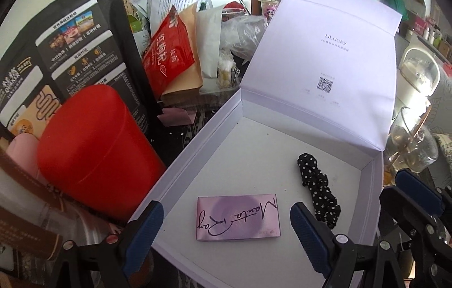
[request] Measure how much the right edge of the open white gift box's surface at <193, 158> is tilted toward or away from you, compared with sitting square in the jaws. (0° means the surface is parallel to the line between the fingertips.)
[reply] 56 degrees away
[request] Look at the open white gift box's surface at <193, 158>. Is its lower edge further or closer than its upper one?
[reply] further
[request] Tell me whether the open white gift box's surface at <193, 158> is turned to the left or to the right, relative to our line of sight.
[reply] right
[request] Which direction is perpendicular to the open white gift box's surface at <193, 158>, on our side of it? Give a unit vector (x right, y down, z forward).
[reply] (0.84, 0.35, -0.42)
